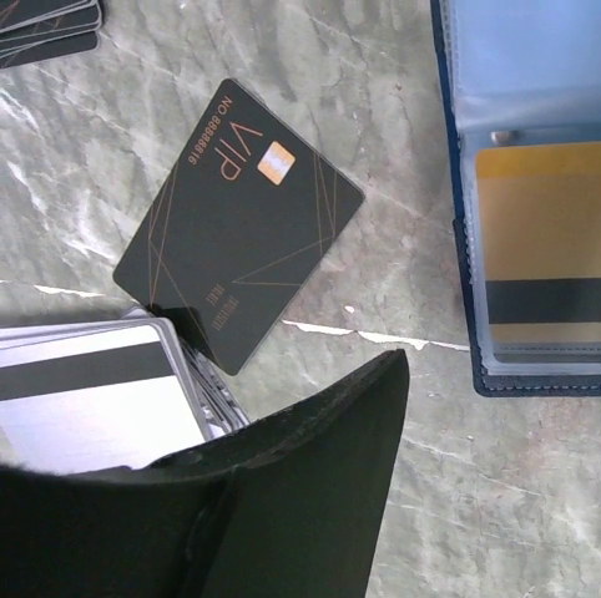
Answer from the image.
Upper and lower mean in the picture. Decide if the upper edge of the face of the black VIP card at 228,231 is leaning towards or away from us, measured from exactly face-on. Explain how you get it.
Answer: Normal (right, down, forward): (-0.50, 0.31, -0.81)
Result: Towards us
